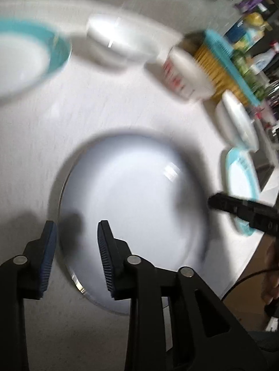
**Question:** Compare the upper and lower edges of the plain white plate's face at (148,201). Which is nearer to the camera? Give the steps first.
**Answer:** Normal (right, down, forward): [0.61, -0.21, -0.76]
Result: Lower

